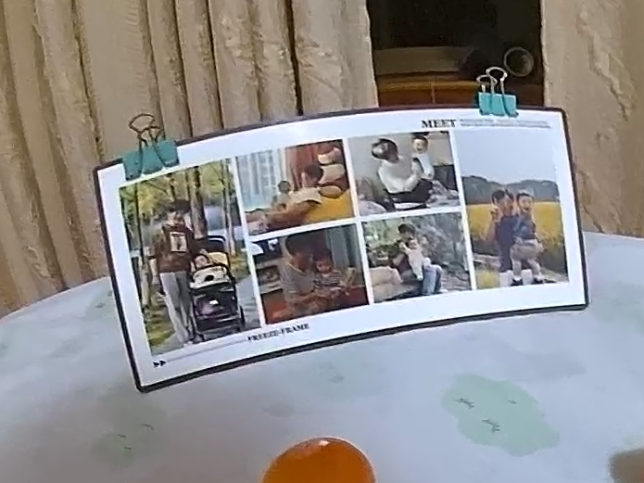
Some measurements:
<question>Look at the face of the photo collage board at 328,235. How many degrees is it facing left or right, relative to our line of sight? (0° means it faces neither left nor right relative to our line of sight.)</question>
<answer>7° right</answer>
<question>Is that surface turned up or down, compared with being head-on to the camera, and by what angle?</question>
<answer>6° up</answer>
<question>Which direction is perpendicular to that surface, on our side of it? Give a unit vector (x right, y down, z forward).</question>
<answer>[0.11, -0.09, -0.99]</answer>
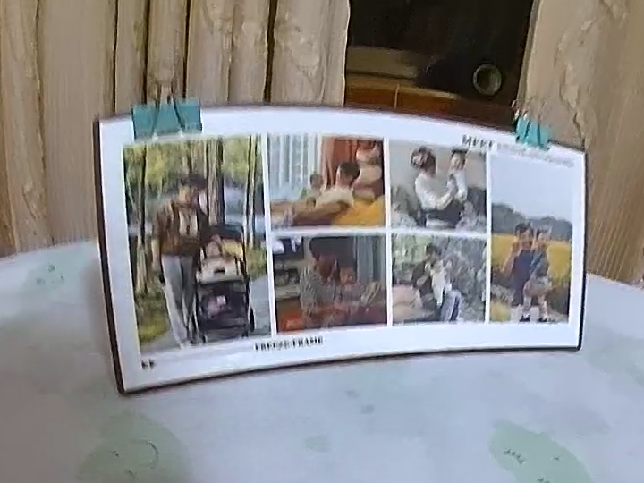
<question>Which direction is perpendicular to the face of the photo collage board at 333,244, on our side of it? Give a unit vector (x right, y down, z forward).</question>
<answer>[0.33, -0.03, -0.94]</answer>
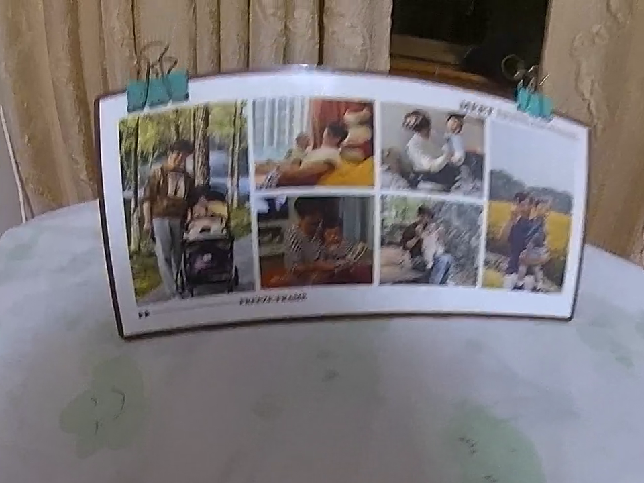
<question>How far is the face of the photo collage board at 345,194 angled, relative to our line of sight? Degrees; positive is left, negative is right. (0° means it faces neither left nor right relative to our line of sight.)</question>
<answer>-11</answer>
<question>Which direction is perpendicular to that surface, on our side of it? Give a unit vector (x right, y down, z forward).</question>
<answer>[0.15, 0.10, -0.98]</answer>
